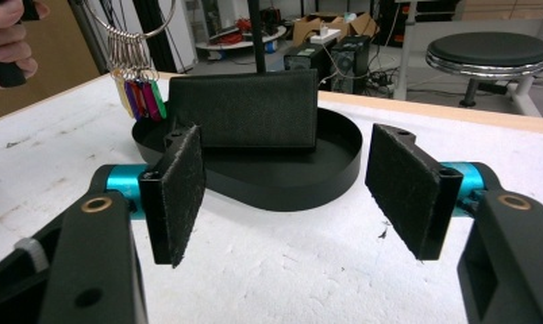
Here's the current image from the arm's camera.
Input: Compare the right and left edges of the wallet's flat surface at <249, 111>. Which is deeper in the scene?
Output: left
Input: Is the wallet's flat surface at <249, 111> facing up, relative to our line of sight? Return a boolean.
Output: true
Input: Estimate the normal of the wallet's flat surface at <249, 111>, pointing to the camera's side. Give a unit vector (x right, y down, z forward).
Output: [-0.23, -0.10, -0.97]
